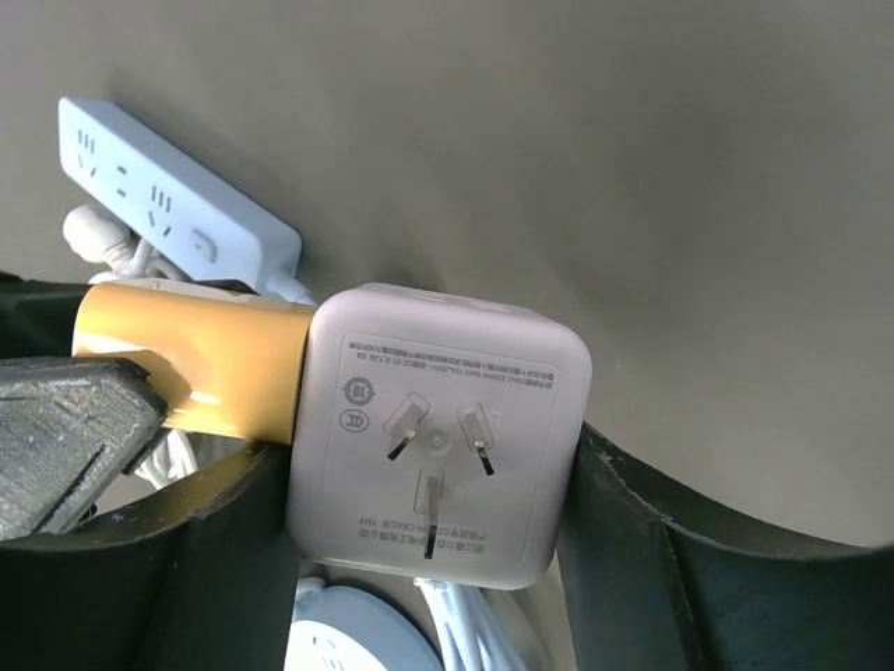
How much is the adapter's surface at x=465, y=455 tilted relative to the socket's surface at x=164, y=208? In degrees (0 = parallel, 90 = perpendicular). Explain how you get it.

Normal (right, down, forward): x=0.03, y=0.08, z=-1.00
Other normal: x=-0.54, y=0.27, z=-0.80
Result: 37 degrees

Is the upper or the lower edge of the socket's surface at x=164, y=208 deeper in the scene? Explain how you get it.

Normal (right, down, forward): x=-0.54, y=0.27, z=-0.80
Result: the lower edge

